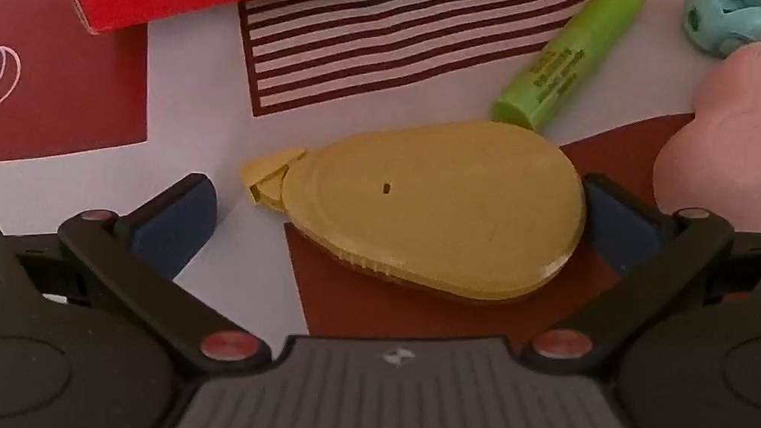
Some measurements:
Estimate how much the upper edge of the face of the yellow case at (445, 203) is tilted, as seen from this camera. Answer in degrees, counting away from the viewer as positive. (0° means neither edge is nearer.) 25
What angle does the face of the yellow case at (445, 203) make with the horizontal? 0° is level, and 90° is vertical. 1 deg.
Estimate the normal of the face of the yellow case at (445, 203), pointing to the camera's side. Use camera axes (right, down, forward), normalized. x=-0.03, y=-0.41, z=-0.91
